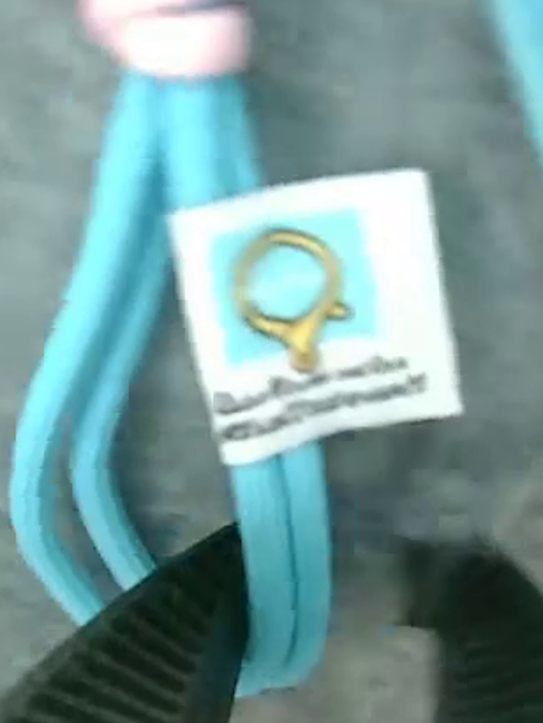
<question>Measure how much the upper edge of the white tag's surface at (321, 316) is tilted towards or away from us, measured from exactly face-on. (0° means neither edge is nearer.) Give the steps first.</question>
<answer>Normal (right, down, forward): x=0.03, y=0.33, z=-0.94
Result: 16 deg towards</answer>
